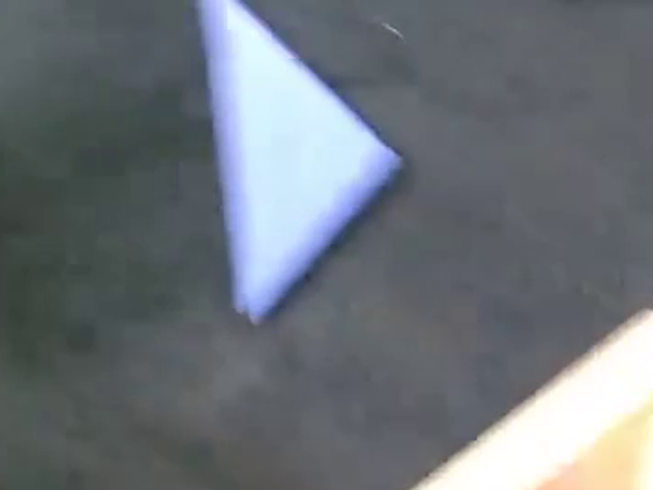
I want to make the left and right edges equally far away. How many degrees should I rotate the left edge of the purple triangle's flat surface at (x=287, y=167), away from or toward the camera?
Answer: Turn it 5 deg toward the camera.
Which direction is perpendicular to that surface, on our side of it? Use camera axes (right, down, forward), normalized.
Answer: [-0.05, -0.02, -1.00]
